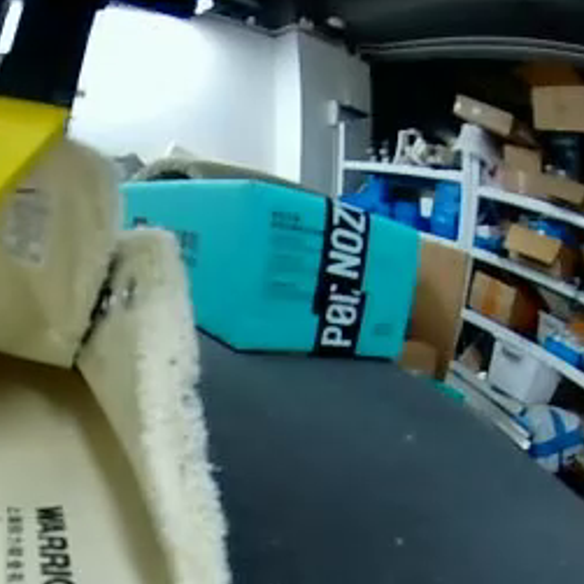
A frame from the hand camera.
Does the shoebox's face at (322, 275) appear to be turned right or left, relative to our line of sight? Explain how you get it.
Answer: Normal (right, down, forward): x=0.60, y=0.21, z=-0.77
Result: right
